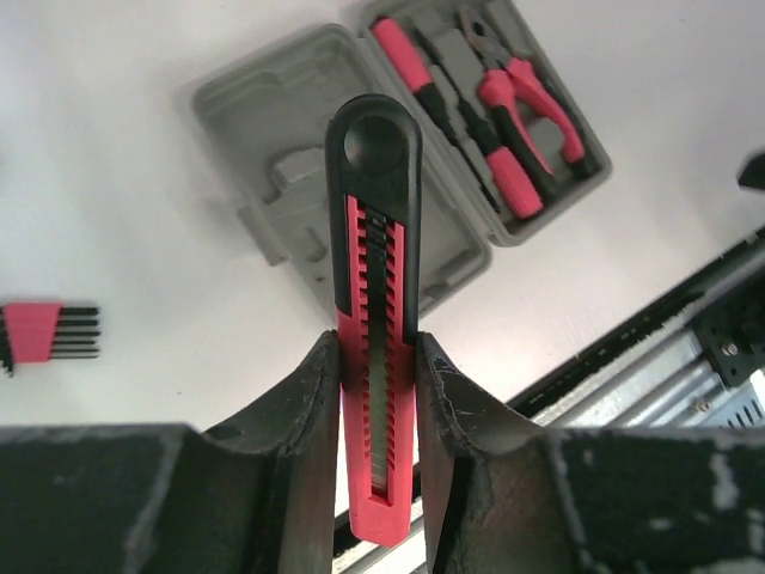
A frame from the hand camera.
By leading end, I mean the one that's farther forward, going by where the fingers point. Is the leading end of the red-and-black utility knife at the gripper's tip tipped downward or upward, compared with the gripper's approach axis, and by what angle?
65 deg upward.
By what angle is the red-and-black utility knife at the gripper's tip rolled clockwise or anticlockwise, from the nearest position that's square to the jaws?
0 deg.
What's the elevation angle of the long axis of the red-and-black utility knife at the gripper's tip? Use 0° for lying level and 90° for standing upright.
29 deg.
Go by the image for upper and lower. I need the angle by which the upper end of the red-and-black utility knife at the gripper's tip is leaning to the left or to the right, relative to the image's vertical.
1 deg to the left.
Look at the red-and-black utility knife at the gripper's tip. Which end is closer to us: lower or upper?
The upper end.
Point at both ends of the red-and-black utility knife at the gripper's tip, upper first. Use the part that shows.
(375, 94) and (380, 546)
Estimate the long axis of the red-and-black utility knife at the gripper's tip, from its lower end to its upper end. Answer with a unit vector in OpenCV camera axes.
(-0.01, -0.90, -0.43)
